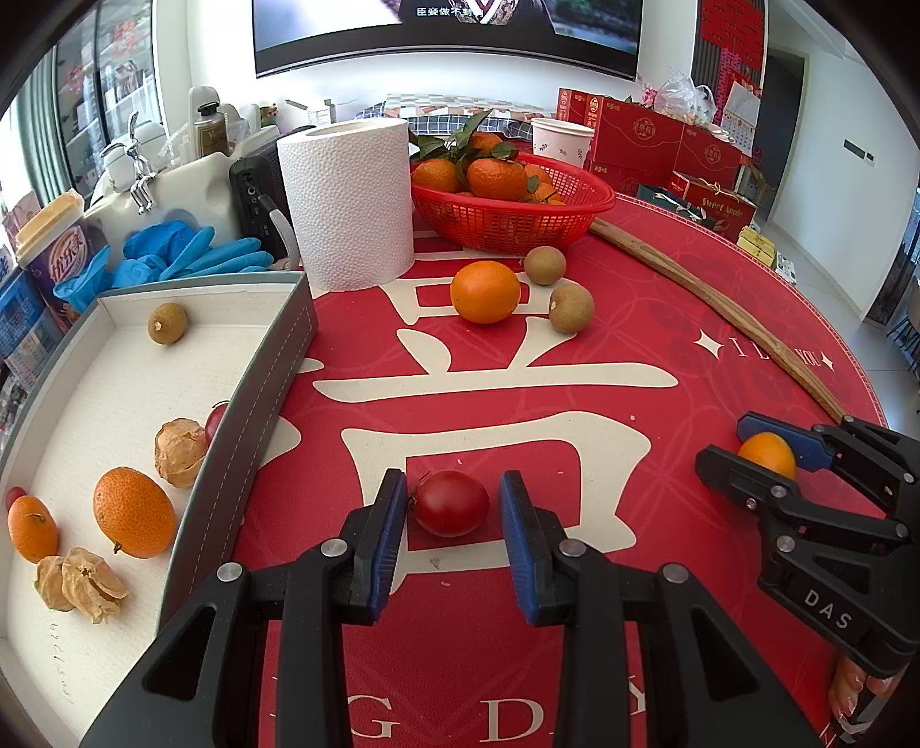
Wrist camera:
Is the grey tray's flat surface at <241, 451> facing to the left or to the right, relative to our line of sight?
Right.
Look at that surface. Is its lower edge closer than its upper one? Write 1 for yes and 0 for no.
0
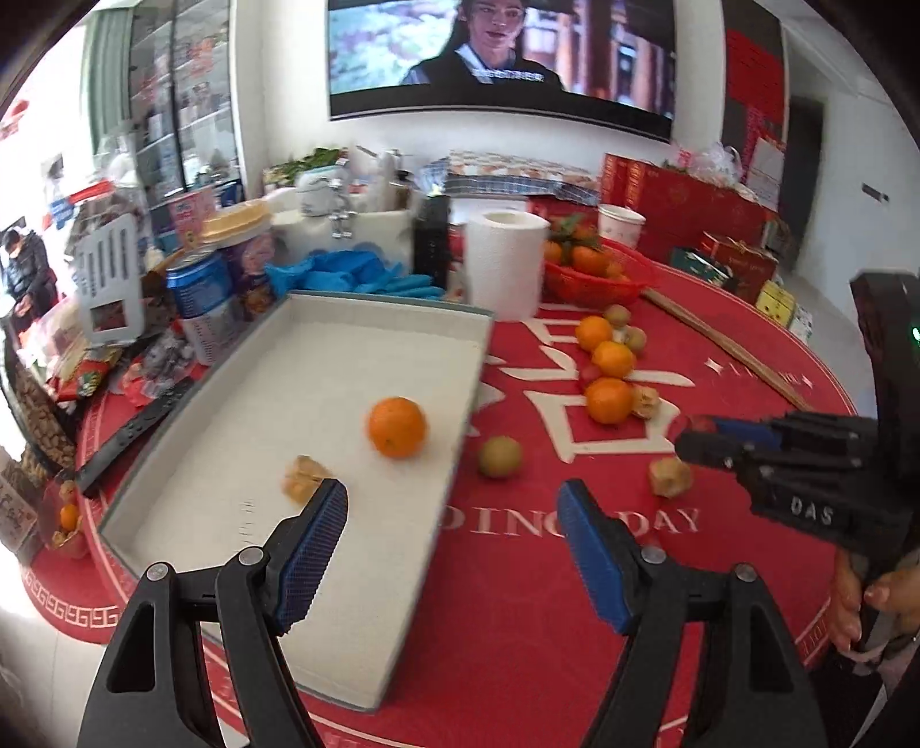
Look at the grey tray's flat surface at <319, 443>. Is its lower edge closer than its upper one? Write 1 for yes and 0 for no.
1
